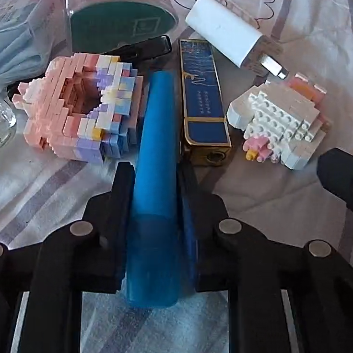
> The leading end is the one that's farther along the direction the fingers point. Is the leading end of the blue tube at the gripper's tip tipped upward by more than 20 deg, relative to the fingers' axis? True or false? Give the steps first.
Ends: upper (162,71); lower (149,307)
Axis, lower to upper (right, down, forward): (0.01, -0.88, 0.47)
Fingers: (-0.09, -0.52, 0.85)
Result: True.
